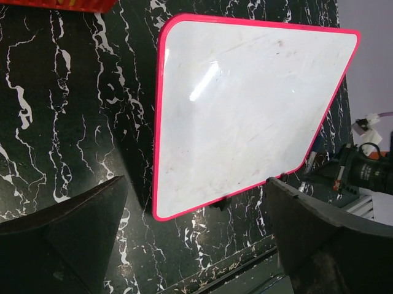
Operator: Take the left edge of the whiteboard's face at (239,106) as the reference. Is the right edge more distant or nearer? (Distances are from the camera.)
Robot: more distant
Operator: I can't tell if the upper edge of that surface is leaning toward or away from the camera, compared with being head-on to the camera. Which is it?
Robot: toward the camera
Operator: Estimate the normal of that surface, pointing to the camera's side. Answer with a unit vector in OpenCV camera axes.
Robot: (0.52, 0.53, -0.67)
